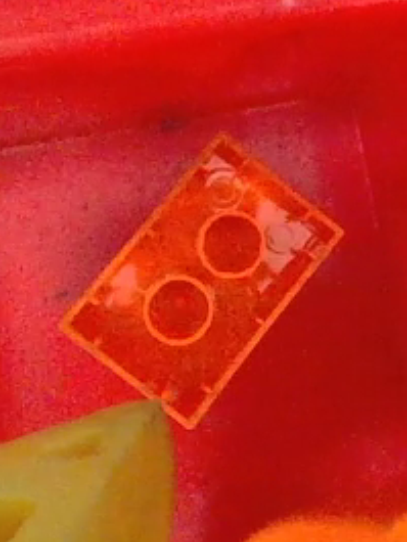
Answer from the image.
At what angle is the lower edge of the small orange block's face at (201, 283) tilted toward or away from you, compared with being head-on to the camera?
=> 5 degrees away
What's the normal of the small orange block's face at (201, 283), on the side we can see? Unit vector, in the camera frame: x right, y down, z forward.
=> x=-0.02, y=0.07, z=-1.00
